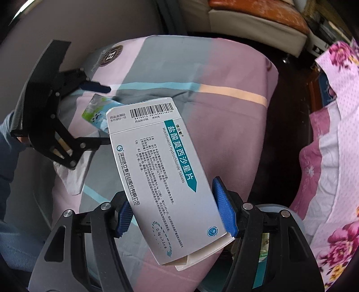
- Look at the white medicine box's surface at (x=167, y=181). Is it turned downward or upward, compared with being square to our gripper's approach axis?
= up
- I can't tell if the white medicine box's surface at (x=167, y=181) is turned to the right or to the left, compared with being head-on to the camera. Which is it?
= right
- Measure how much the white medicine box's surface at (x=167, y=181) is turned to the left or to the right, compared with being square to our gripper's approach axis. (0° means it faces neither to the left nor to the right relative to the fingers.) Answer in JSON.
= {"direction": "right", "degrees": 16}
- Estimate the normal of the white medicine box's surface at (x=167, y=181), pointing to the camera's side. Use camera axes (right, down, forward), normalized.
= (0.24, -0.33, -0.91)
